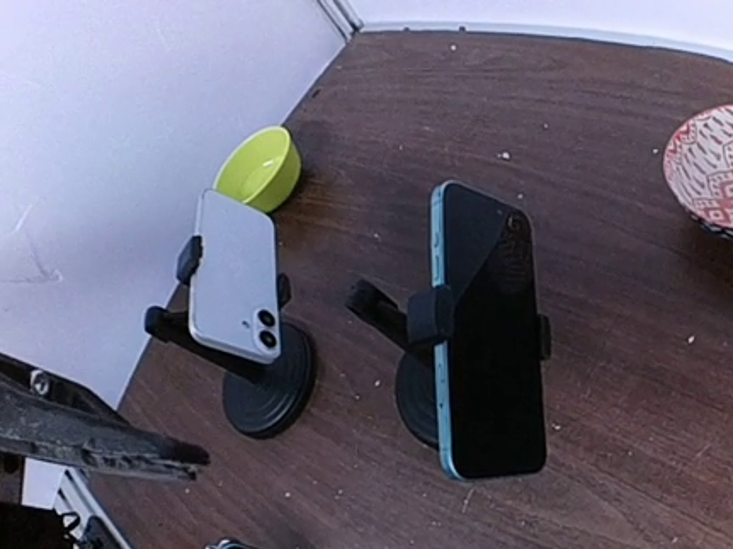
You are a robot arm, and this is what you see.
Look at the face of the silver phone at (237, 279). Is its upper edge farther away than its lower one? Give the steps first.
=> Normal (right, down, forward): (0.66, -0.56, -0.49)
Result: yes
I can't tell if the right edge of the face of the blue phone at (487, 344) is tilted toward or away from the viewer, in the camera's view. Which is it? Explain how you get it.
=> Normal (right, down, forward): (0.57, -0.26, -0.78)
Result: away
